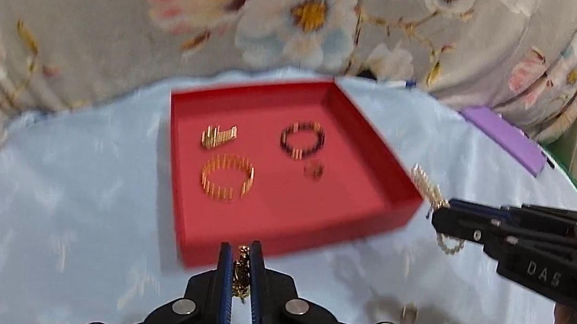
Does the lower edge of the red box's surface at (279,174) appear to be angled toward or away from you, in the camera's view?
toward
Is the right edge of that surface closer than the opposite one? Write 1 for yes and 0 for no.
0
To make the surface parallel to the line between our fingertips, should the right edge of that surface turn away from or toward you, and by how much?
turn it 1 deg toward me
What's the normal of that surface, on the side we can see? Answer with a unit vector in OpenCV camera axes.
x=0.14, y=-0.71, z=-0.69
